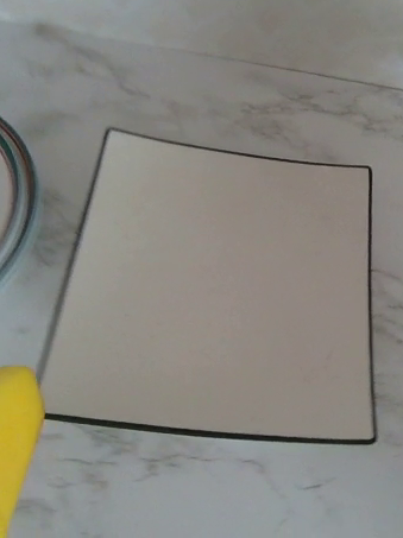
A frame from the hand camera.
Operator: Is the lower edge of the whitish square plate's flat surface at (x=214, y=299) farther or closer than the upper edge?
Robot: closer
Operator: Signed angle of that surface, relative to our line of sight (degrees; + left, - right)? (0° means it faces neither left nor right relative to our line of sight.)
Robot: -2
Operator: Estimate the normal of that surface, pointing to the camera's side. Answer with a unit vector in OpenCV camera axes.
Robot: [0.02, -0.37, -0.93]
